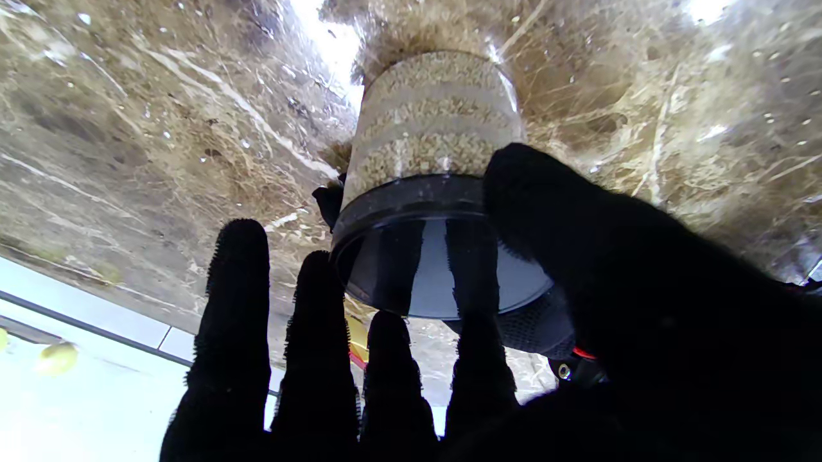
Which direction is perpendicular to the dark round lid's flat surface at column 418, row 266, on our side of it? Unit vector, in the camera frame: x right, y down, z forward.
[-0.08, 0.76, -0.64]

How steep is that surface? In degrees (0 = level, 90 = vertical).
6°

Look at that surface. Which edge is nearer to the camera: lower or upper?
upper

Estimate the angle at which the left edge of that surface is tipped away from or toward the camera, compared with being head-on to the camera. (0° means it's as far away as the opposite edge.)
7° away

